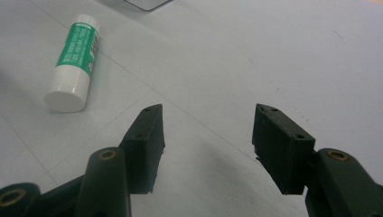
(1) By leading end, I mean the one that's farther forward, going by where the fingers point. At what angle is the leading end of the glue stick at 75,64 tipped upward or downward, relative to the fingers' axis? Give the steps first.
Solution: Ends: upper 89,16; lower 62,111
Axis, lower to upper (right, down, forward): x=-0.12, y=-0.83, z=0.54
Fingers: x=-0.01, y=-0.31, z=0.95
Result: 39 deg up
